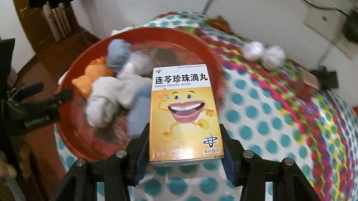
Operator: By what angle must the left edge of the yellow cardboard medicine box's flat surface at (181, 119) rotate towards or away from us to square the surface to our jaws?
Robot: 0°
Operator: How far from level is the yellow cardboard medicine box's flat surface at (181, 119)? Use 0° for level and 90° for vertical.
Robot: 1°
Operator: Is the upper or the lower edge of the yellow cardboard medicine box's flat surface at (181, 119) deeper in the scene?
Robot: the upper edge
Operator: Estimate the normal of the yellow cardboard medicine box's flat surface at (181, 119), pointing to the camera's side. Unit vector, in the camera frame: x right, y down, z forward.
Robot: [-0.04, -0.54, -0.84]
